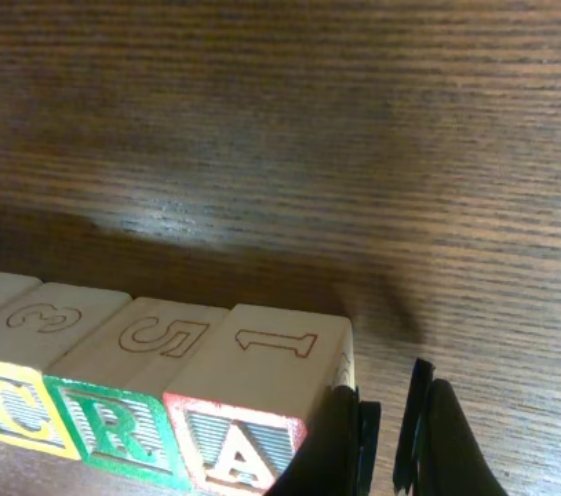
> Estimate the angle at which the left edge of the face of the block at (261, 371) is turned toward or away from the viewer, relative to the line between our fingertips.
1° away from the viewer
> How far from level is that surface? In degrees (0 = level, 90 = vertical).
87°
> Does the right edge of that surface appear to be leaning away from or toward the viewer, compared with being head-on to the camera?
toward the viewer
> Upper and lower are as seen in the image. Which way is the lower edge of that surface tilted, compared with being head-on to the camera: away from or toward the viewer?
toward the viewer
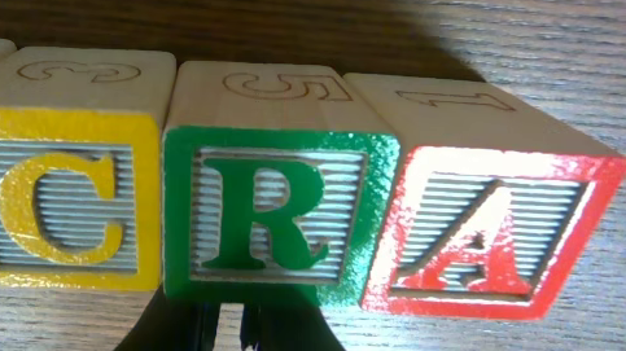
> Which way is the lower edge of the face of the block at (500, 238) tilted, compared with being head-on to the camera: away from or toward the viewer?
away from the viewer
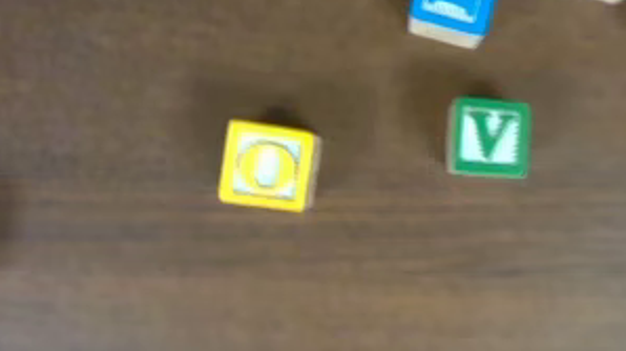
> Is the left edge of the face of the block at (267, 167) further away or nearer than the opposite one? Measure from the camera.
further away
